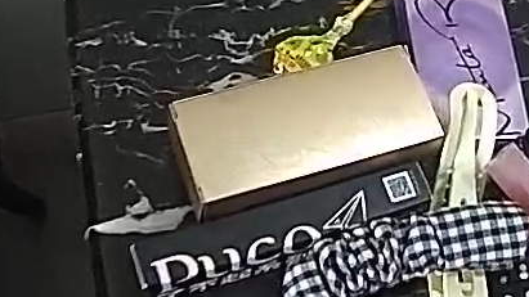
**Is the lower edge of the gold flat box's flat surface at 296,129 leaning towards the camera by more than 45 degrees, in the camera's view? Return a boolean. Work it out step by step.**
Normal (right, down, forward): [0.09, -0.41, -0.91]
Result: False

